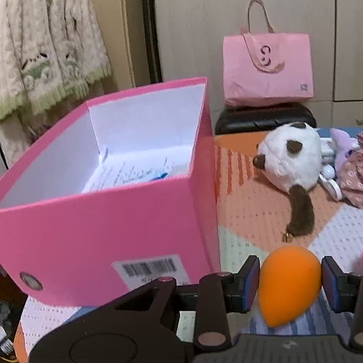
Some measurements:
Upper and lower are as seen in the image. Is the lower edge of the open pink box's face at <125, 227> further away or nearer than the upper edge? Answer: Further away
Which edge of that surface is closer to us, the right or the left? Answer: Right
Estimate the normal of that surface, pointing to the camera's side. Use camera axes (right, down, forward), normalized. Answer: [-0.08, 0.54, -0.84]
